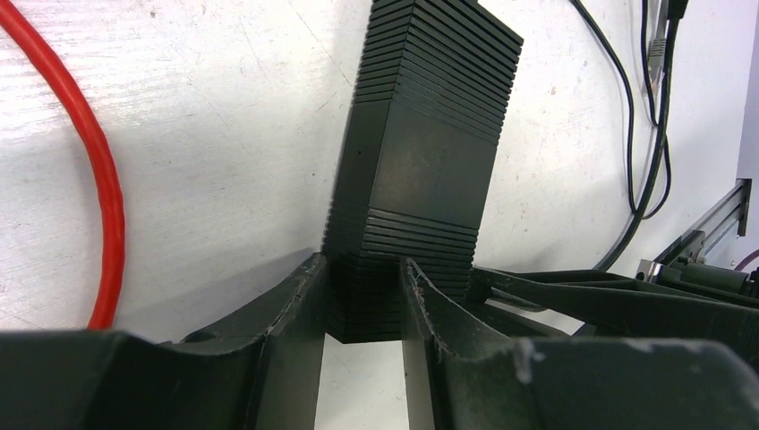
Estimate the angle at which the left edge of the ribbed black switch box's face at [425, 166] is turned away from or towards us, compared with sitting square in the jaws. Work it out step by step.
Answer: Normal (right, down, forward): (0.55, 0.17, -0.82)
Line between the fingertips: (1.00, 0.01, -0.01)
Result: 34 degrees towards
